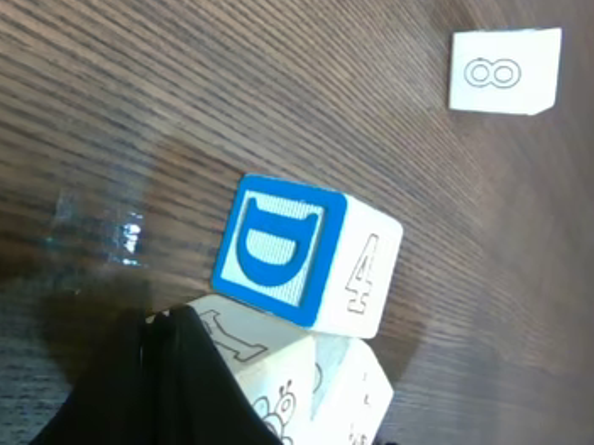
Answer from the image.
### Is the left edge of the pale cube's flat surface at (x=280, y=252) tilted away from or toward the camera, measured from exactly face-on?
away

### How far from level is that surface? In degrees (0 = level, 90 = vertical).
90°

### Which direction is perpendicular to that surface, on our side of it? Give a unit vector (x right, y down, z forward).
(-0.51, -0.18, -0.84)

